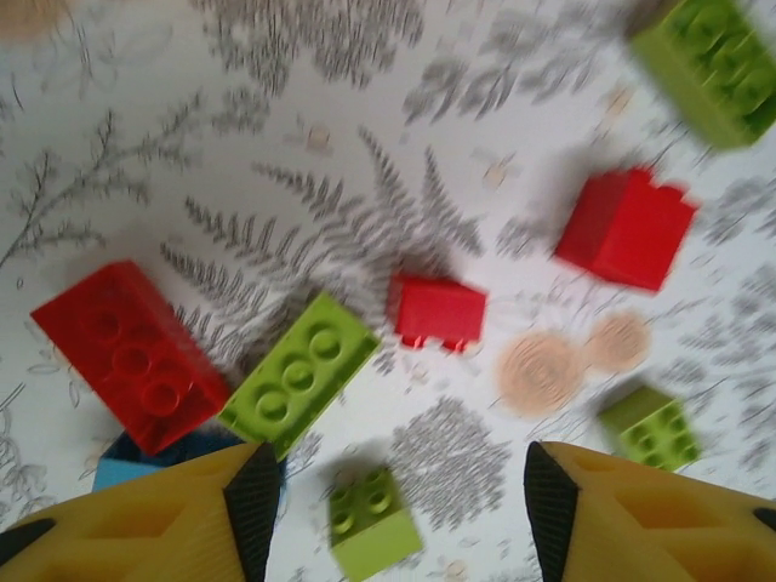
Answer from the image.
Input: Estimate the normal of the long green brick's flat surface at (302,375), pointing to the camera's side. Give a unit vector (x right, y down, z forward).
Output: [0.05, 0.11, -0.99]
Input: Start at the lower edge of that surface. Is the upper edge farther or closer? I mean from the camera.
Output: closer
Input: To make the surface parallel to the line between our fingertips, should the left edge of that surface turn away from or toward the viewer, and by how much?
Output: turn it 4° away from the viewer
